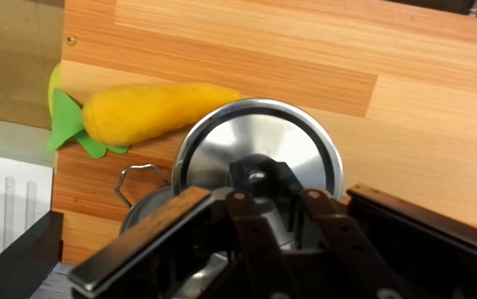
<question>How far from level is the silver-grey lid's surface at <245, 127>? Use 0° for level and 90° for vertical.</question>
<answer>6 deg</answer>
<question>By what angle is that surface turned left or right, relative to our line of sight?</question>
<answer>6 deg right</answer>
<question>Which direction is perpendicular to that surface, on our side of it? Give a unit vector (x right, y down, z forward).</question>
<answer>x=0.08, y=0.12, z=-0.99</answer>
